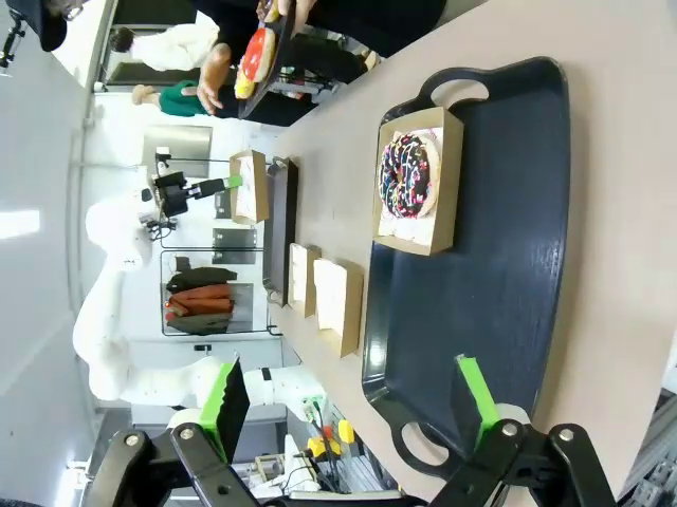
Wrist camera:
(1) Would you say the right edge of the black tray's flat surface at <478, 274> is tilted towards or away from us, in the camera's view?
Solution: Towards
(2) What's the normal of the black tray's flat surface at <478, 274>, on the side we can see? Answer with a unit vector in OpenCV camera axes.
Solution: x=-0.93, y=-0.01, z=-0.38
